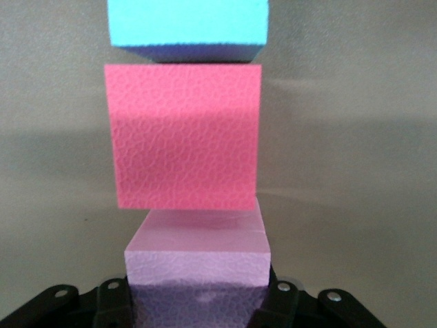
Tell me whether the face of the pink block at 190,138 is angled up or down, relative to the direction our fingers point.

Down.

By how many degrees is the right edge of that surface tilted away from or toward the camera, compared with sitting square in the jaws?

1° toward the camera.

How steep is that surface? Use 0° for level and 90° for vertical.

0°.

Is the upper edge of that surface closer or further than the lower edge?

Closer.

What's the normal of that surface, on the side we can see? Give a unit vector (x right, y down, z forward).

[-0.04, 0.26, -0.96]

